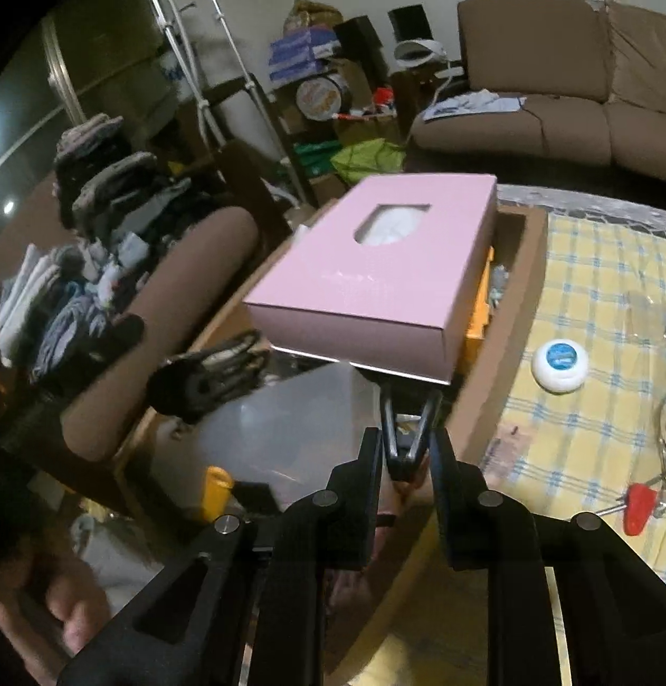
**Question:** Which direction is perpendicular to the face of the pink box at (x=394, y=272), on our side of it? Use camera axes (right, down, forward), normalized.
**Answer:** [-0.33, -0.65, -0.68]

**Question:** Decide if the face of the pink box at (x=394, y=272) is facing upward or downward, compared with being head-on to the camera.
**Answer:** up

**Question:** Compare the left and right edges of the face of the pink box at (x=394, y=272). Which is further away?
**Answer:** left

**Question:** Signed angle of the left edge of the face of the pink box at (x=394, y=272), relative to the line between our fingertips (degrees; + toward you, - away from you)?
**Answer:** -10

